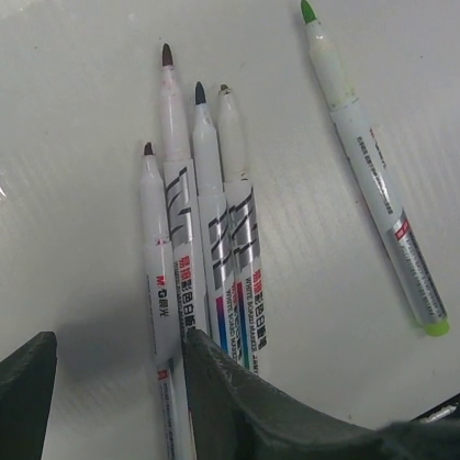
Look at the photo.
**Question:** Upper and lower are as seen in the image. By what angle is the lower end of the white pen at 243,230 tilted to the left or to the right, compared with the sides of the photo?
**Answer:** 7 degrees to the right

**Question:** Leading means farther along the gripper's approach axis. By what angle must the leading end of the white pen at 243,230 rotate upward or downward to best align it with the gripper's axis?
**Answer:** turn it 55 degrees downward

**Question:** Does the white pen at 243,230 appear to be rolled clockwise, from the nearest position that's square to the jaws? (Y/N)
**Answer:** N

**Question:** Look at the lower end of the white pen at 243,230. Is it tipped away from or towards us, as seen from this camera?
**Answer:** away from us

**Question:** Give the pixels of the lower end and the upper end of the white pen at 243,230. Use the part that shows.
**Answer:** 259,371 and 225,84

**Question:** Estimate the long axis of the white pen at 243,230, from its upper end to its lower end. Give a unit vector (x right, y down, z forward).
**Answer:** (0.13, 0.98, 0.16)

